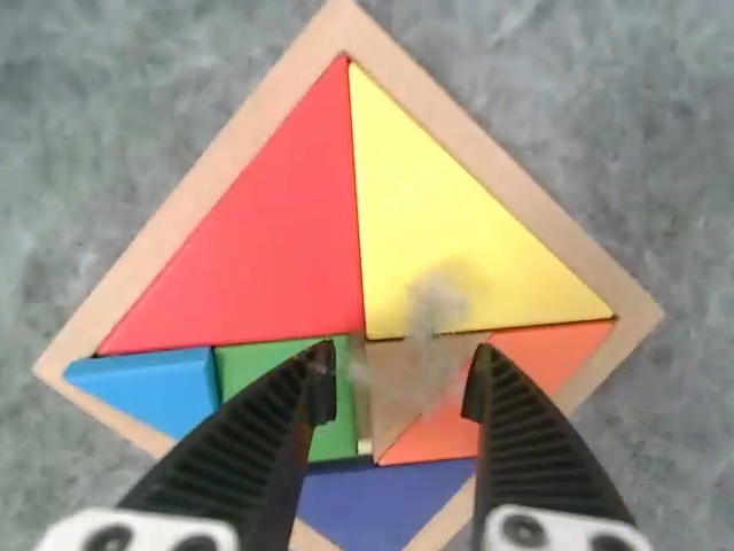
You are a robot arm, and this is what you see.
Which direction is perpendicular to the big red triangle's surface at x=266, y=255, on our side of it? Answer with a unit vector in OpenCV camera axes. (0.07, 0.23, -0.97)
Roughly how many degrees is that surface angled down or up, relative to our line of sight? Down by 11°.
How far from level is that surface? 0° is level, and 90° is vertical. 3°.
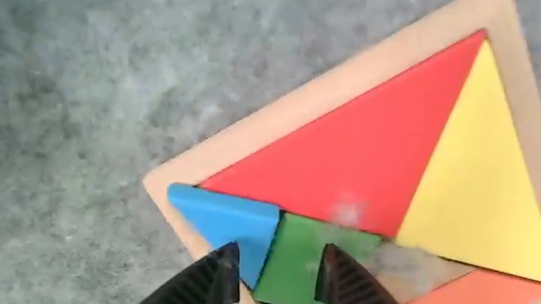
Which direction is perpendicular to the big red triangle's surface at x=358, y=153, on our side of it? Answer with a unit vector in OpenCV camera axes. (0.04, 0.26, -0.96)
